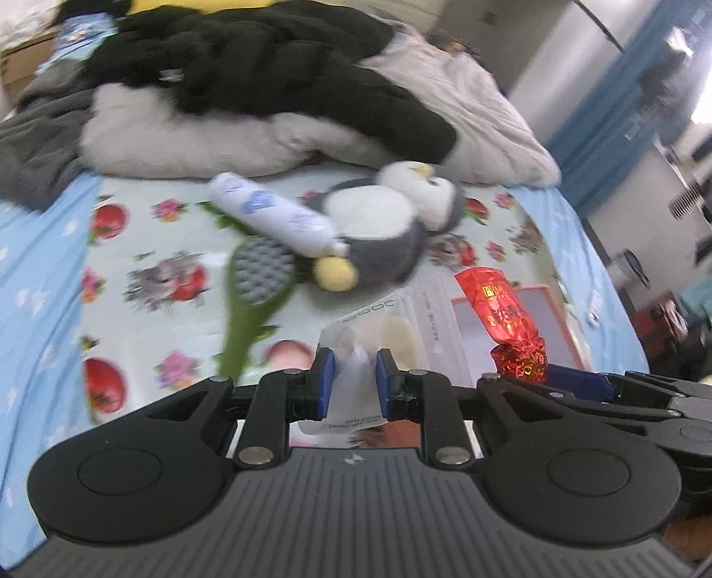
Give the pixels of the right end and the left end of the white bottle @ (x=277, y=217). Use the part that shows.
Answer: (x=346, y=254) and (x=208, y=182)
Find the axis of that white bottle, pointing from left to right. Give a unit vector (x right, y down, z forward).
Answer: [0.85, 0.48, -0.23]
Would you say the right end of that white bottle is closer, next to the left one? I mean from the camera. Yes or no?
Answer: Yes
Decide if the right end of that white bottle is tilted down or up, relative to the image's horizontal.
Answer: Down
